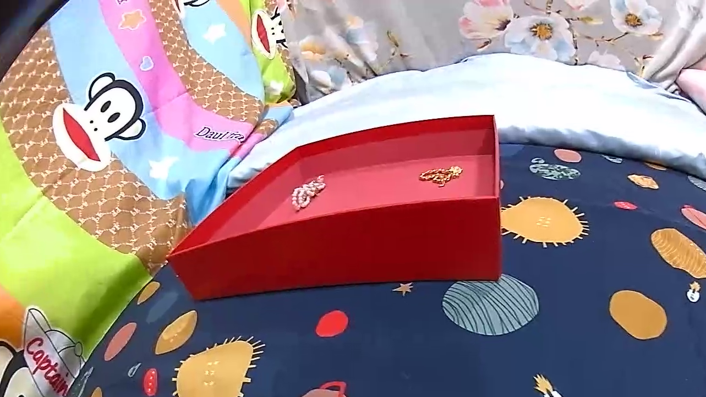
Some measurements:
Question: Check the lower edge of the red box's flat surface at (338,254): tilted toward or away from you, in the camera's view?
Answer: Away from me.

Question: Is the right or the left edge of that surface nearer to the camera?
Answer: The right edge.

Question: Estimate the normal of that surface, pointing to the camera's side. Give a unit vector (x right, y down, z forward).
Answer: [-0.30, 0.46, -0.83]

